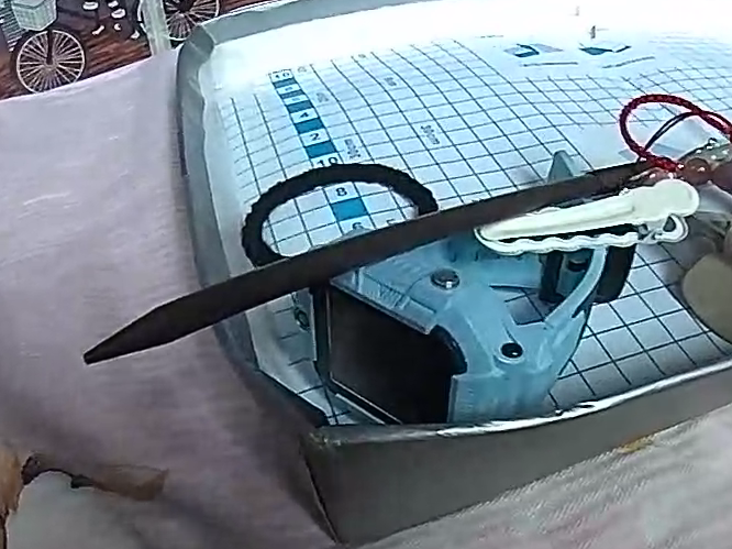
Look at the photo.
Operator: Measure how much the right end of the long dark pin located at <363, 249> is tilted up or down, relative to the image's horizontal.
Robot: 18° up
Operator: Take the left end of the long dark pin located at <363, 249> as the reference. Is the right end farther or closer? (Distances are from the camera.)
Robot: farther
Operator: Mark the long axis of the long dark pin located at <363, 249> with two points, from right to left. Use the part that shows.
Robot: <652, 170> and <84, 359>
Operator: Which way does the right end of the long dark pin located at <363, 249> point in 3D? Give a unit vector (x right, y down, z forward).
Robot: [0.75, -0.27, 0.60]
